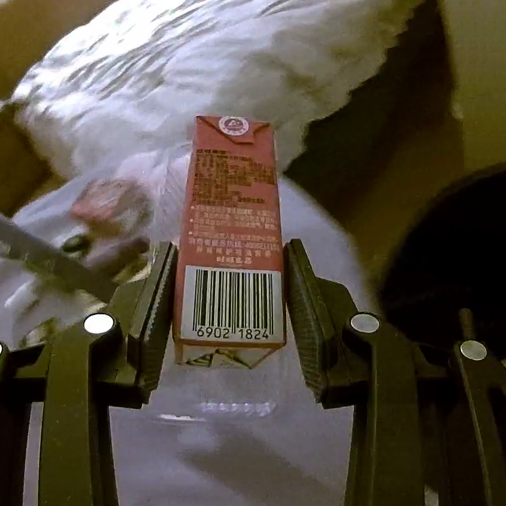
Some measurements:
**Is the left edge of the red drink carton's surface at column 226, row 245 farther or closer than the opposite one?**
closer

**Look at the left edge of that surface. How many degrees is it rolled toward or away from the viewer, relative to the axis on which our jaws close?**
8 degrees toward

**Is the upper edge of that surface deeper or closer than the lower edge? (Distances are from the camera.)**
deeper

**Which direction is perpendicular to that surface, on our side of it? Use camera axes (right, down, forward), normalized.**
x=0.20, y=-0.42, z=-0.89

